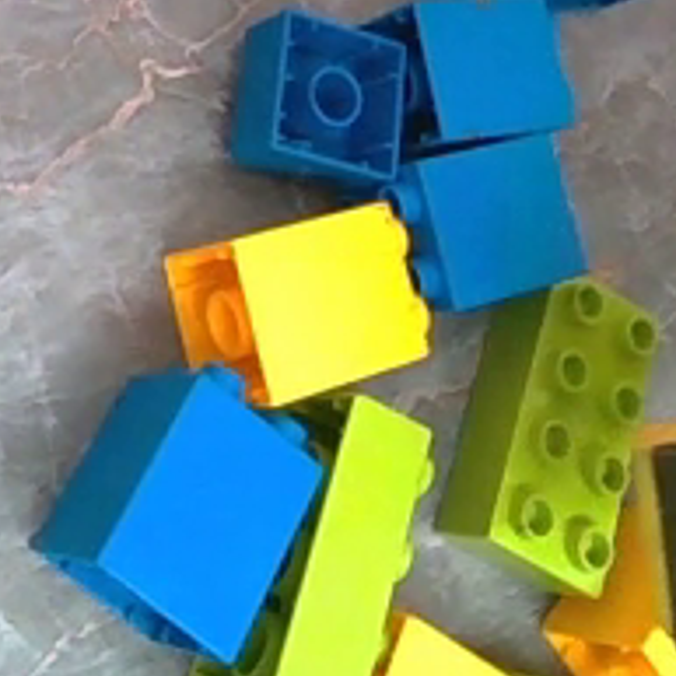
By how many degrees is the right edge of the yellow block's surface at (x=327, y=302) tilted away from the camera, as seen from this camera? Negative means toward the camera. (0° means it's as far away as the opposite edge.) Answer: 31
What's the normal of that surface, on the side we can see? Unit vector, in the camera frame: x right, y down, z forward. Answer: x=0.52, y=-0.08, z=-0.85
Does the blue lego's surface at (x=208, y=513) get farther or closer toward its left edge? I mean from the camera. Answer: Closer
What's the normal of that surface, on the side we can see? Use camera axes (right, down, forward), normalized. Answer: x=0.53, y=-0.06, z=-0.85
